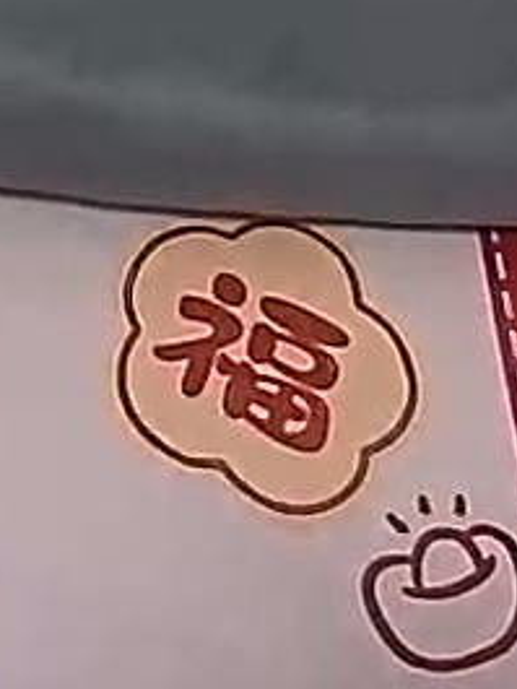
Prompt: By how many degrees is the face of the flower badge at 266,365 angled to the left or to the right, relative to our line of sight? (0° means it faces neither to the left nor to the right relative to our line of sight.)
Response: right by 14°

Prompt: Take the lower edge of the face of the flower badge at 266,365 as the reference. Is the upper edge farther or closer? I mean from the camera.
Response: farther

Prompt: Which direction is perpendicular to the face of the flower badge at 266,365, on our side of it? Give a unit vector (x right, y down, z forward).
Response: (0.20, -0.55, -0.81)

